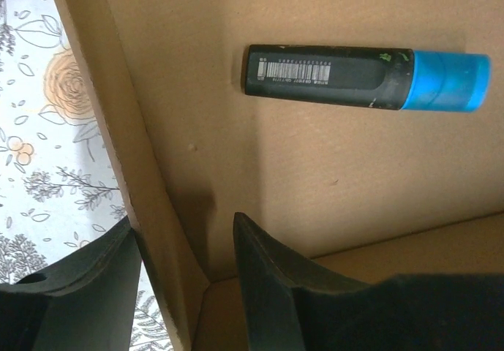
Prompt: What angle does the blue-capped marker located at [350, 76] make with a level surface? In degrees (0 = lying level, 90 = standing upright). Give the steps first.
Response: Ends: right [488, 87]; left [244, 68]
Axis, left to right (right, down, forward): [0.99, 0.13, 0.02]
Up: [0.08, 0.15, -0.99]
Result: 4°

